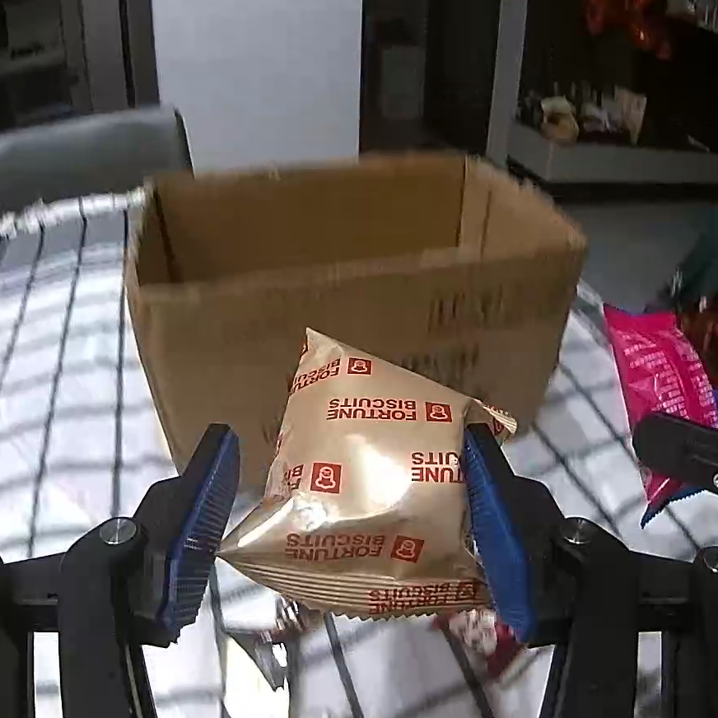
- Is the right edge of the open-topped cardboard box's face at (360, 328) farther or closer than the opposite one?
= Farther
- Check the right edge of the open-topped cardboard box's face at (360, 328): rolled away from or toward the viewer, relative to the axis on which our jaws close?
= Away
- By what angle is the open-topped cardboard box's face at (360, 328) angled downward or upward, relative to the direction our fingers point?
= Down by 20°
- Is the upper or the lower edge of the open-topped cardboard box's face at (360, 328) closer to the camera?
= Upper
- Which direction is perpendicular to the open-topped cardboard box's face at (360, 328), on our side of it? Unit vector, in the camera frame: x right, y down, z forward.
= (0.26, 0.64, -0.72)
